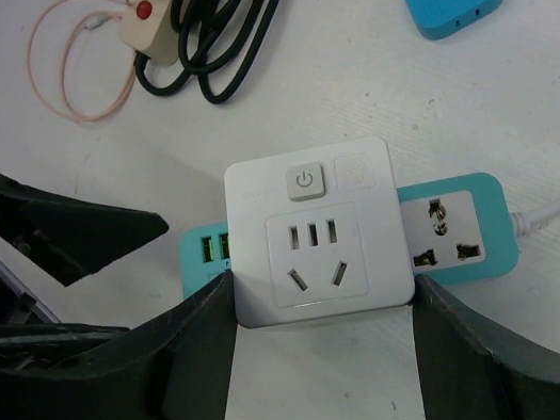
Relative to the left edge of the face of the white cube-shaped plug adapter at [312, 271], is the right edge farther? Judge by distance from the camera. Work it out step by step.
Normal (right, down, forward): x=-0.23, y=-0.27, z=-0.93
Result: no

